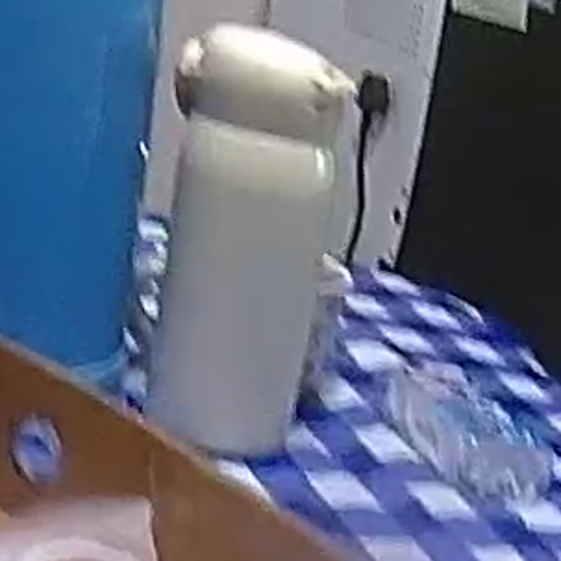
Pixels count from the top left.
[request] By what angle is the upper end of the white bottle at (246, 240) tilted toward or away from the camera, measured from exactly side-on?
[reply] 13 degrees toward the camera.
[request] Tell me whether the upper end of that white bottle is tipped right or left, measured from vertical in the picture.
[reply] Right.
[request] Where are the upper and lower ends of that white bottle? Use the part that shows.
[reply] (276, 32) and (210, 450)
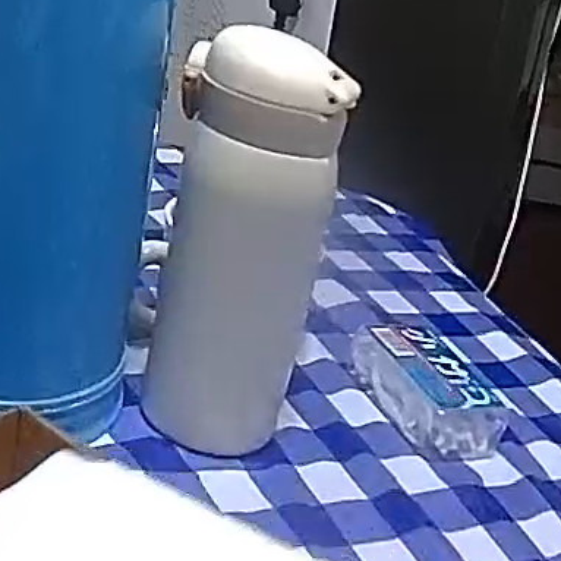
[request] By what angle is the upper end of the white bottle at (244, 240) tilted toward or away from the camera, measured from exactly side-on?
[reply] 22 degrees toward the camera.
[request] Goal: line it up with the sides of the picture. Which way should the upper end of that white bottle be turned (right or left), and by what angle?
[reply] Turn it 8 degrees left.
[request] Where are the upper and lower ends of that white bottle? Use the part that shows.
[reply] (268, 28) and (209, 453)
